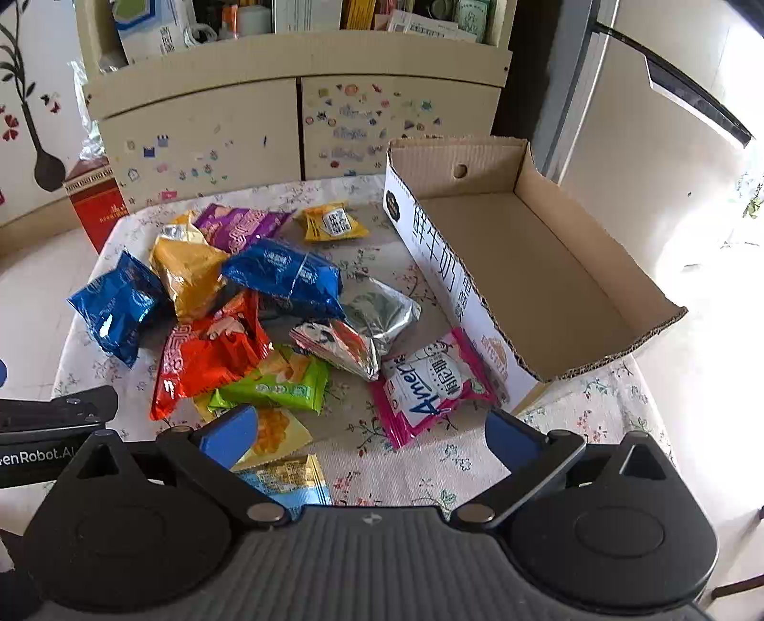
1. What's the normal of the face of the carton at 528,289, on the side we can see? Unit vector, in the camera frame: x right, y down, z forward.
(0.05, -0.61, -0.79)
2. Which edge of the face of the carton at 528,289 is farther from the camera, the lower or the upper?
The upper edge
